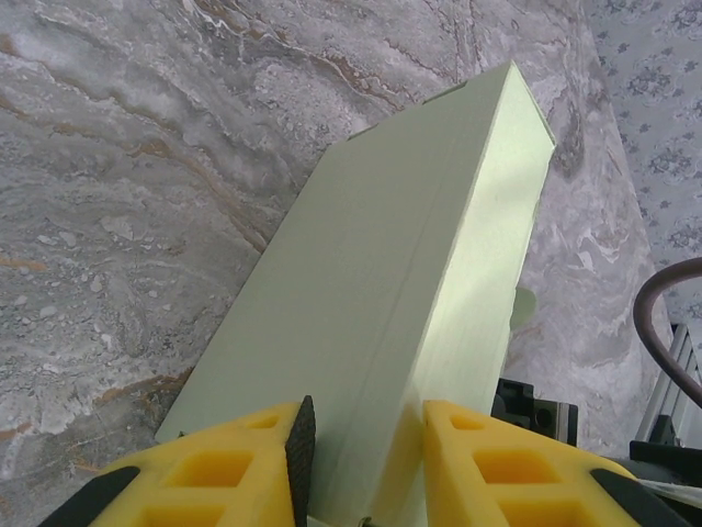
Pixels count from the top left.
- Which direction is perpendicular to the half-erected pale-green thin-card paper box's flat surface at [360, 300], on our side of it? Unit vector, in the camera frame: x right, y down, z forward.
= x=-0.63, y=-0.58, z=-0.52
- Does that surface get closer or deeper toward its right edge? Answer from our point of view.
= closer
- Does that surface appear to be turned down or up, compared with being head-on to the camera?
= up
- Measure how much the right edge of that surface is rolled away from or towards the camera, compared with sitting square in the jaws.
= 38 degrees towards
